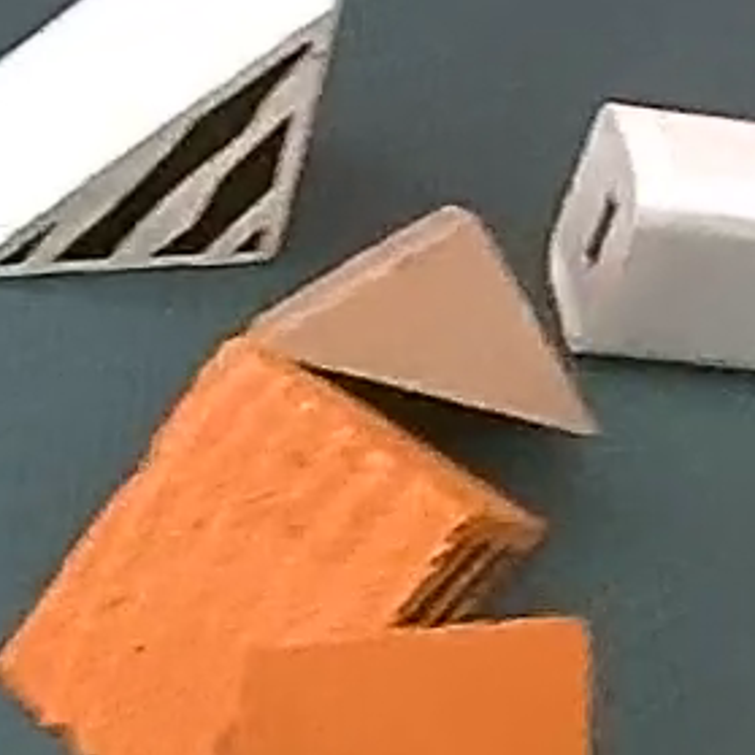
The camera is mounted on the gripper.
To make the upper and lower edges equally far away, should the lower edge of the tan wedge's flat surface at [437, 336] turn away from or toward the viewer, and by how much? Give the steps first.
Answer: Normal (right, down, forward): [0.08, 0.10, -0.99]
Result: turn it toward the viewer by 4°
